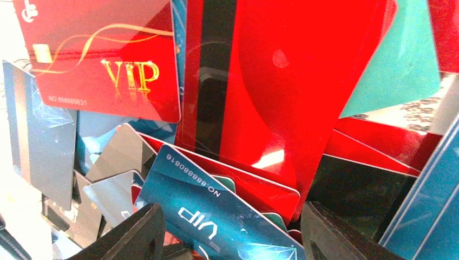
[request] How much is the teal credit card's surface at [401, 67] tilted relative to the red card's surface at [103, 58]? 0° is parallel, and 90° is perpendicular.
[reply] 3°
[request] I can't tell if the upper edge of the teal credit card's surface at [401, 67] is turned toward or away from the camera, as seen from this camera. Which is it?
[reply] toward
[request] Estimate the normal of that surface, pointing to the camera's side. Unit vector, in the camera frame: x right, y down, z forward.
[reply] (-0.30, 0.38, -0.87)
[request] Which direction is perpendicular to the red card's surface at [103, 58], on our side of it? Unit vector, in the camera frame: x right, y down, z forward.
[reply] (-0.34, 0.33, -0.88)
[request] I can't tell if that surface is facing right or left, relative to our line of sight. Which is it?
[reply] left
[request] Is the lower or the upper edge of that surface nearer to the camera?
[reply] upper
